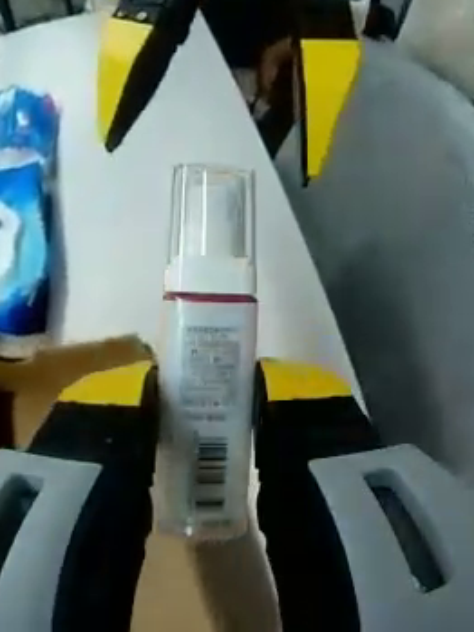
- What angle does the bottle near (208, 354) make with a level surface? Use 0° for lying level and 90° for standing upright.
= 16°
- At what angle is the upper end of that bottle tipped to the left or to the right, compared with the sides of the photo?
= right by 1°
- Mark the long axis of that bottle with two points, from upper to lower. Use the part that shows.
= (212, 165) and (204, 539)
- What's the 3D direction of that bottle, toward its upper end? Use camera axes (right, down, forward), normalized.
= x=0.00, y=-0.99, z=0.10
